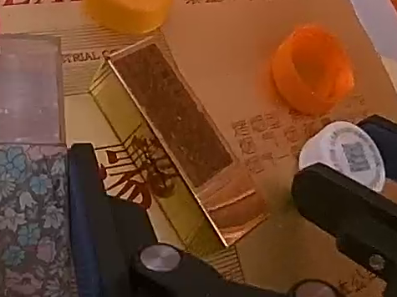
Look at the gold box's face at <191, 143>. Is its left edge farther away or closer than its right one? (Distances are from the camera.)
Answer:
Closer.
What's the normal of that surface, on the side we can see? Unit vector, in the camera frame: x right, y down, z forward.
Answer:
[0.39, -0.31, -0.87]
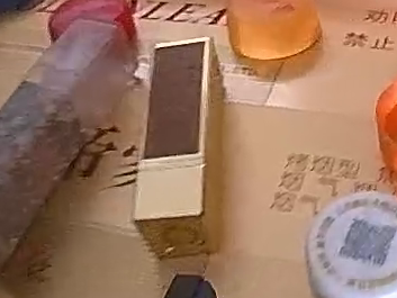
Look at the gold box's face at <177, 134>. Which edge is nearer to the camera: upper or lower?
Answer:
Lower.
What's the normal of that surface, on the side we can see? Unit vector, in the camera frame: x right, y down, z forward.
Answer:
[-0.24, -0.59, -0.77]
